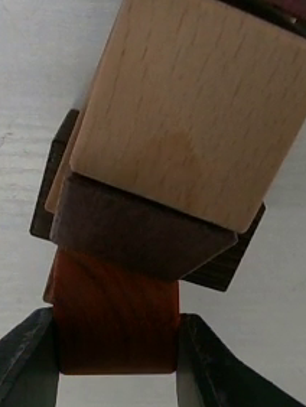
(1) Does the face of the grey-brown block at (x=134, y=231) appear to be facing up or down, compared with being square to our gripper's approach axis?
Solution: Down.
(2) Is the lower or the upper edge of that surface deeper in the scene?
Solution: Lower.
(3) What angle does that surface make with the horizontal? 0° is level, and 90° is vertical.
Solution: 44°.
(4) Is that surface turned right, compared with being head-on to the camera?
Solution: Nope.
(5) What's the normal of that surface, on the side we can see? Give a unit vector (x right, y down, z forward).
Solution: x=-0.25, y=0.89, z=-0.38
